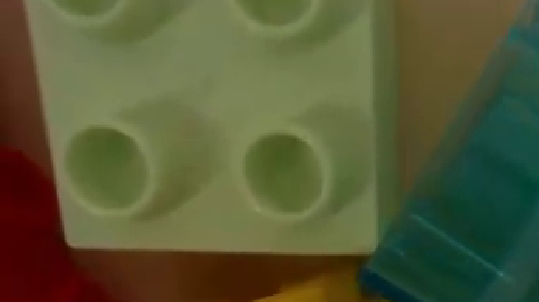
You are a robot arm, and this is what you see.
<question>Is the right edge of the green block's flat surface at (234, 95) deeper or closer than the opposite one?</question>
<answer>Closer.</answer>
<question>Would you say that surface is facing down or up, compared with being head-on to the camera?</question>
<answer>Up.</answer>
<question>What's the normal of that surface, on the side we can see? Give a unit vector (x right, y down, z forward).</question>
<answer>x=-0.29, y=-0.11, z=-0.95</answer>
